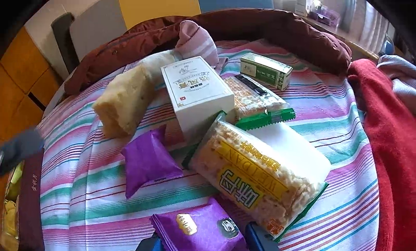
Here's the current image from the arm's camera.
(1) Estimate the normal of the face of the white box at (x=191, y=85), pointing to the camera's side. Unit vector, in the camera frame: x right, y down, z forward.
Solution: x=-0.12, y=-0.66, z=-0.75
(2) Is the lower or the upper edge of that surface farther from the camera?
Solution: Upper
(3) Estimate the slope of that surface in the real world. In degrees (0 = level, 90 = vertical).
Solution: 0°
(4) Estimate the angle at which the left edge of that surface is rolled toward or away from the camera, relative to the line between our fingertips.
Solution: Away by 7°
